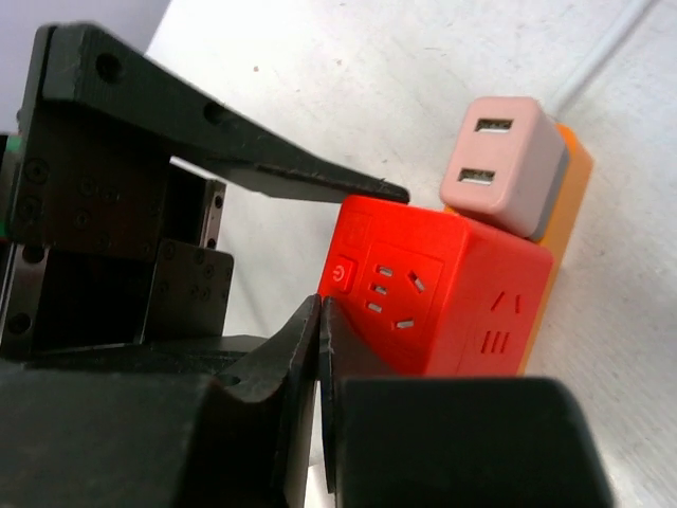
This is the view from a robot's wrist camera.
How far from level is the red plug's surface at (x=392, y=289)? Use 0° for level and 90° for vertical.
2°.
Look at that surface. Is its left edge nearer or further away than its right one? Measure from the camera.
Further away.
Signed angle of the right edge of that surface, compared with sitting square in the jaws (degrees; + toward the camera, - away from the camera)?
43
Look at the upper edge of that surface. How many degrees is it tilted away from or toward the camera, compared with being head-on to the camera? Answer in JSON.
{"direction": "away", "degrees": 7}
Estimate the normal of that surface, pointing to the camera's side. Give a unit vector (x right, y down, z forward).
x=-0.68, y=-0.16, z=-0.72
